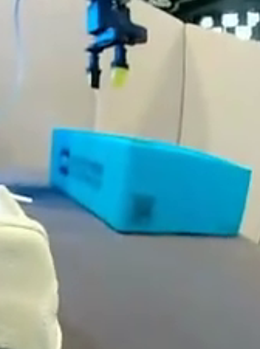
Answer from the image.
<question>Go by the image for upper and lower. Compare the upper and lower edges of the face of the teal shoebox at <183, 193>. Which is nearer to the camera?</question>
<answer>the upper edge</answer>
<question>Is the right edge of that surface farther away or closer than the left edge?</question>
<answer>farther away</answer>
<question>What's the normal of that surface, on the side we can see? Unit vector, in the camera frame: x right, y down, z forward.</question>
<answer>x=0.51, y=0.20, z=-0.83</answer>
